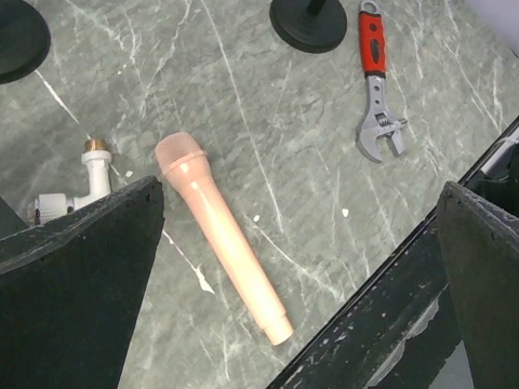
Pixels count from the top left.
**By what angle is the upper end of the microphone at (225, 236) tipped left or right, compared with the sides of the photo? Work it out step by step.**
Ends: upper (168, 136); lower (284, 340)
Result: left by 30 deg

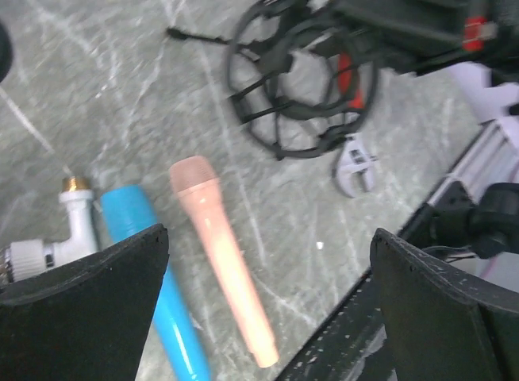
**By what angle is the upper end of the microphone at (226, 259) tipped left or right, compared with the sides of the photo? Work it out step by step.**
Ends: upper (185, 159); lower (270, 366)
Result: left by 22 deg

